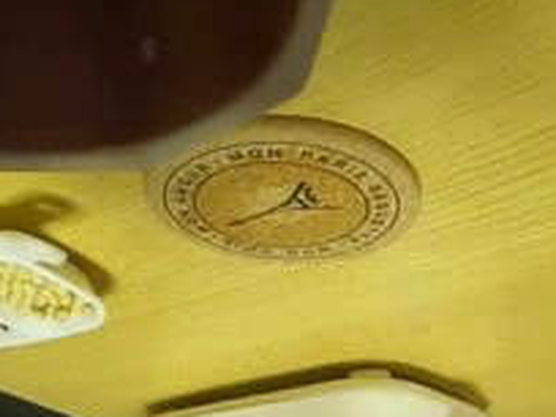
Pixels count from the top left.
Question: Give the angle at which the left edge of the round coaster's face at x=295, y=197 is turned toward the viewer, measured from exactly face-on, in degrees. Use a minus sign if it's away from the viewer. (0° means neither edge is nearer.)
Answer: -5

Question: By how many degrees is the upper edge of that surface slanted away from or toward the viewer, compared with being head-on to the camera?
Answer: toward by 57°

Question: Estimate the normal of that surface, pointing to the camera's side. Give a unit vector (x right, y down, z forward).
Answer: (-0.07, 0.84, -0.54)

